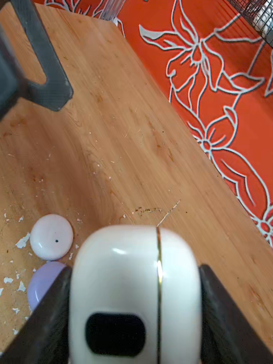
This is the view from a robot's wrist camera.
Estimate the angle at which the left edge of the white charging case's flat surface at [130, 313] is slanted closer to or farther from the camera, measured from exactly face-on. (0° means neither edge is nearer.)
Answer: 1 degree farther from the camera
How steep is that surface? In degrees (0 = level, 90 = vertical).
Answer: 50 degrees
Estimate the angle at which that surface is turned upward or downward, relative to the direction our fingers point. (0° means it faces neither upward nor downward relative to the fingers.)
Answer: 32 degrees upward
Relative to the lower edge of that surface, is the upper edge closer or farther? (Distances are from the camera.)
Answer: Closer
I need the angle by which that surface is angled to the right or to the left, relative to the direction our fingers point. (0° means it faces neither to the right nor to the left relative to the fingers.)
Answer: 1 degree to the left
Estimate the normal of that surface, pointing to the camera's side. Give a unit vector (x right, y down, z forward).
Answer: [0.00, 0.08, -1.00]
